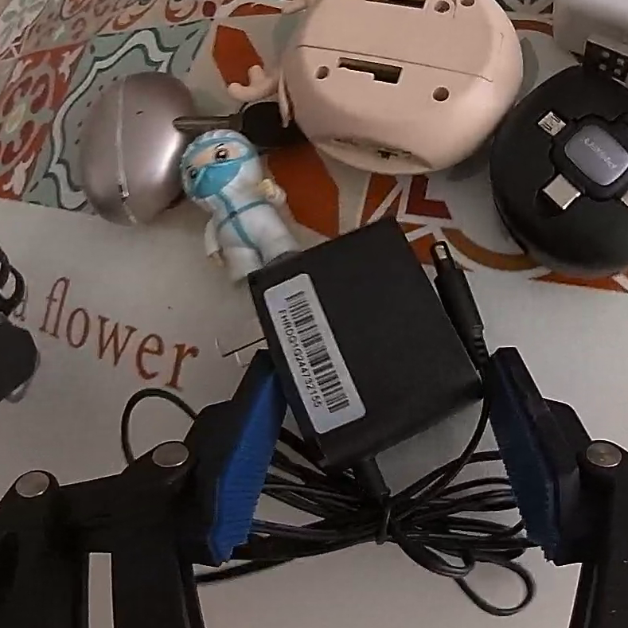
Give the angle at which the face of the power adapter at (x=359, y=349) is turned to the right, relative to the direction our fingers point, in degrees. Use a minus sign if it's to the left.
-5
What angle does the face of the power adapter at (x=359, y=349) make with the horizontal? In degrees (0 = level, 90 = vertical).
12 degrees.
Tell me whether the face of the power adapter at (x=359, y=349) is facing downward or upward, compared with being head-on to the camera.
Upward.
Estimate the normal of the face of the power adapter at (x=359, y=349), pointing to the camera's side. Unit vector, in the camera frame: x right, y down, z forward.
(-0.19, -0.26, -0.95)
